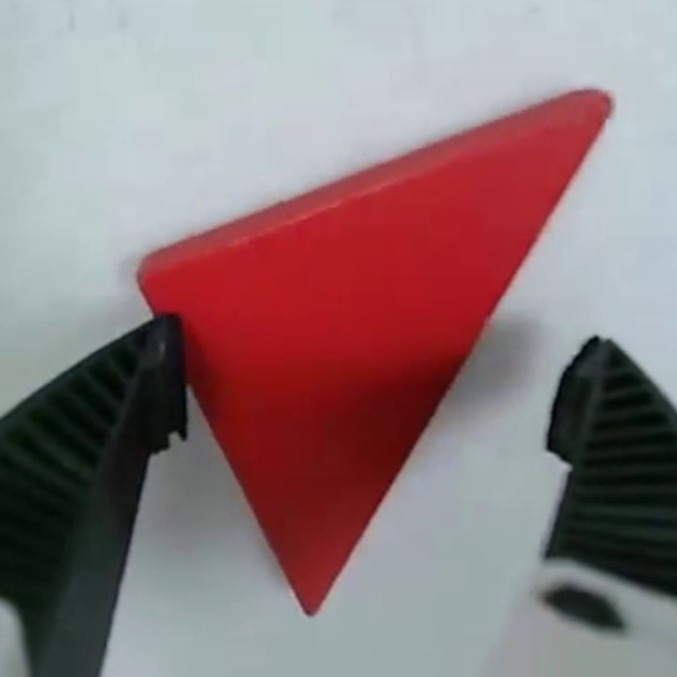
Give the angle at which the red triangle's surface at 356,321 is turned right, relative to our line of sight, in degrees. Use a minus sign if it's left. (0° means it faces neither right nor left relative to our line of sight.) 12
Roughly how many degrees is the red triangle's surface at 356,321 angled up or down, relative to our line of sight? 30 degrees down.
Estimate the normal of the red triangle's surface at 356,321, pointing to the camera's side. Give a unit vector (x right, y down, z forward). [0.16, 0.51, -0.84]
